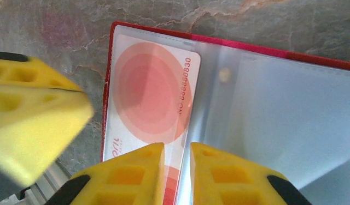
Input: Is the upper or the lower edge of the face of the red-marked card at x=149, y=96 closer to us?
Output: the upper edge
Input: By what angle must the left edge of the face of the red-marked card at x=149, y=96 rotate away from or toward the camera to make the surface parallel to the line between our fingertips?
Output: turn it 35 degrees toward the camera
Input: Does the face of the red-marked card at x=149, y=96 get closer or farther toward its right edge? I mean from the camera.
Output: closer
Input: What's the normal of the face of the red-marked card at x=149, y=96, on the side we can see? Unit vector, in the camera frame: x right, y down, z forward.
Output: (-0.58, 0.20, -0.79)
